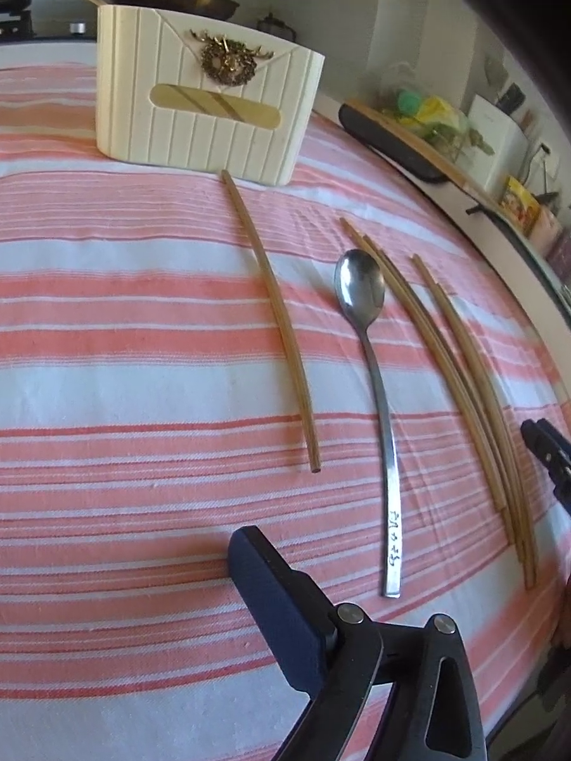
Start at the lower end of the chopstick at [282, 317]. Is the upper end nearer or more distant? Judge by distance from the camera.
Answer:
more distant
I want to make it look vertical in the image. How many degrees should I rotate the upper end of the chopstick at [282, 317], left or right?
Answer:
turn it right by 17 degrees
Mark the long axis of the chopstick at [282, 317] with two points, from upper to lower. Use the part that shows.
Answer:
[223, 170] and [316, 472]
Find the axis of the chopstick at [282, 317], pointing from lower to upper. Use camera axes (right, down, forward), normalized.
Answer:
[-0.18, -0.82, 0.54]
